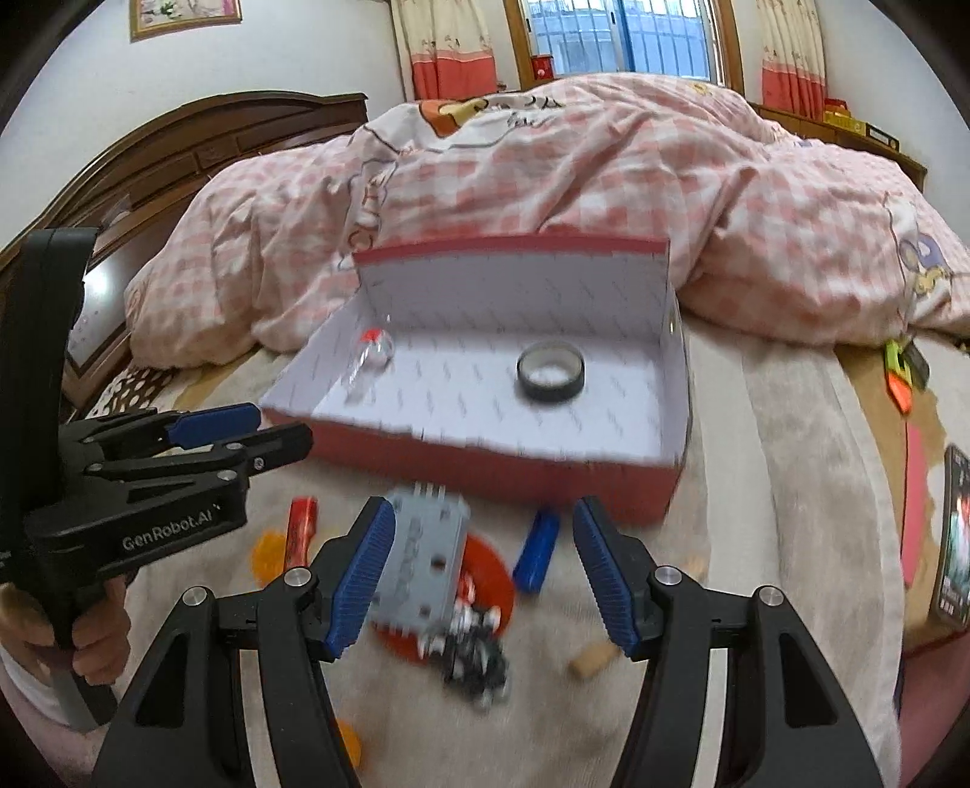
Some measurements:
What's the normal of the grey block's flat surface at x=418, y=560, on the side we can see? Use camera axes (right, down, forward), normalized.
[-0.08, -0.54, -0.84]
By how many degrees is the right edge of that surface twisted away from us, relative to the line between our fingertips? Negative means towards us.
-5
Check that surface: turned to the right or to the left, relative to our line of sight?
left
